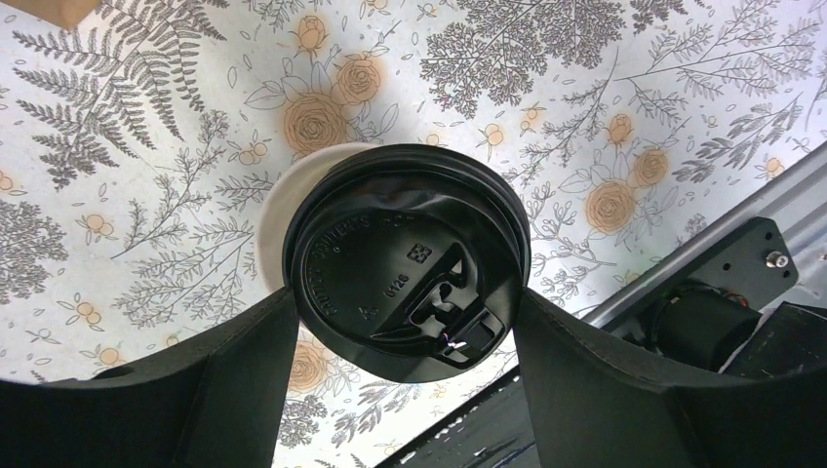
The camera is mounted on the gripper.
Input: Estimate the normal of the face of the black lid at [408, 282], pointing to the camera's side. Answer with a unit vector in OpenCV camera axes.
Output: [-0.05, 0.39, -0.92]
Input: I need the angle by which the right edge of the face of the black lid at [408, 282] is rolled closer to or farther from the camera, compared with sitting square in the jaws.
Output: closer by 3 degrees
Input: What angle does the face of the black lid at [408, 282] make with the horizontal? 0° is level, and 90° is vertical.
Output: 15 degrees
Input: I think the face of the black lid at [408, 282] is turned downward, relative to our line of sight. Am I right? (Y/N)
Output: Y
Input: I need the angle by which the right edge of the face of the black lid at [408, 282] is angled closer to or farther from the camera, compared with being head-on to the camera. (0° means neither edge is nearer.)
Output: closer by 4 degrees
